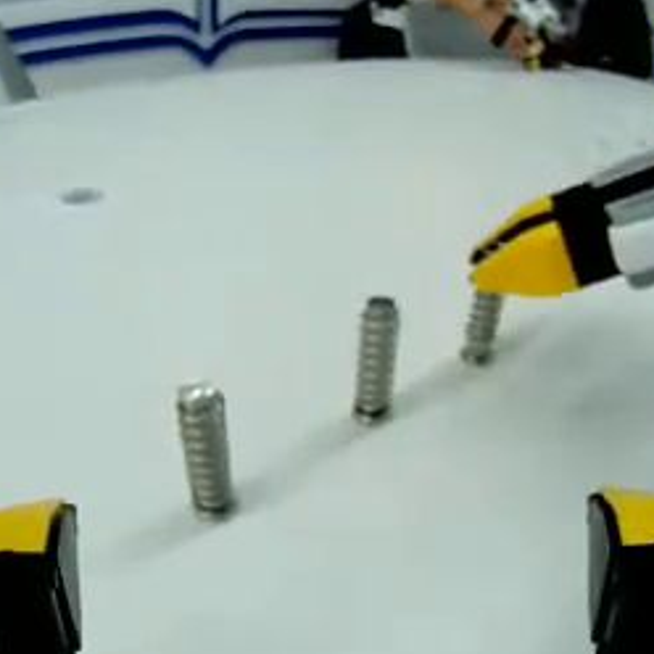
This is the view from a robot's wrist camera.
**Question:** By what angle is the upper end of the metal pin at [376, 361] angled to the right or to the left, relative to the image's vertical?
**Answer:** Right by 5°

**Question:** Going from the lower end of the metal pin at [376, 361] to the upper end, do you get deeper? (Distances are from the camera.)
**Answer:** Nope

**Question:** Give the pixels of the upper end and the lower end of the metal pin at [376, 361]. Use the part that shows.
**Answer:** [382, 298] and [370, 423]

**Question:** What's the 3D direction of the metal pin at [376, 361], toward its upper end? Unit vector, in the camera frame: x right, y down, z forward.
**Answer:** [0.03, -0.83, -0.56]

